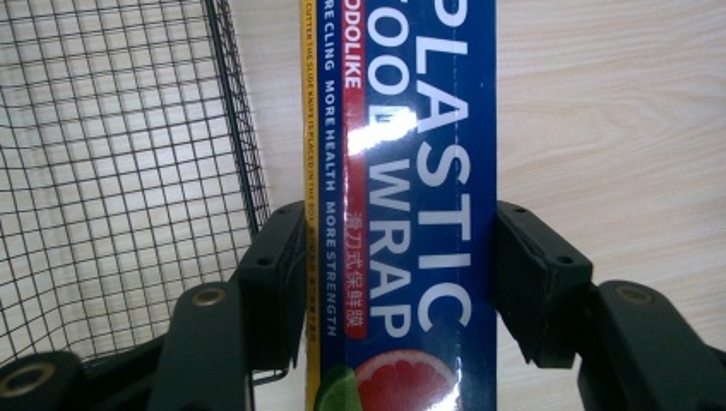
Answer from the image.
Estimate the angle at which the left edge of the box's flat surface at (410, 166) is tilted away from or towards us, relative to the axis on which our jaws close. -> 12 deg towards
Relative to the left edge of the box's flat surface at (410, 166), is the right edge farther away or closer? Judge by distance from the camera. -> Farther away
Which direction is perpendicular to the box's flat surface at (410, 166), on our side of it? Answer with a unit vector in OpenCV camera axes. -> (0.20, -0.05, -0.98)
